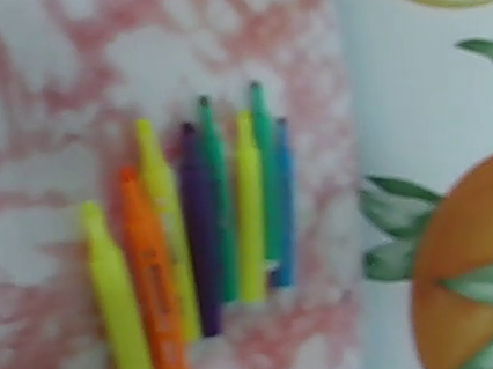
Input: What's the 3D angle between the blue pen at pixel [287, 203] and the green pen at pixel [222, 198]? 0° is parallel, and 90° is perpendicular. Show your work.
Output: Ends: upper [281, 118]; lower [288, 287]
Axis, lower to upper (right, down, forward): (-0.07, -0.98, 0.19)
Other ends: upper [205, 95]; lower [233, 301]
Other axis, lower to upper: (-0.17, -0.98, -0.08)
Result: 17 degrees
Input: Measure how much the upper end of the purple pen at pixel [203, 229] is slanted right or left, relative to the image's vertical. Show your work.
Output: Ends: upper [186, 123]; lower [213, 336]
Result: left by 7 degrees
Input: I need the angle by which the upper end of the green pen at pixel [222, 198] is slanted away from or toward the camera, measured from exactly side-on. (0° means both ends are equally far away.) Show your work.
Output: Ends: upper [205, 95]; lower [233, 301]
Axis, lower to upper (right, down, forward): (-0.17, -0.98, -0.08)
Result: toward the camera by 6 degrees
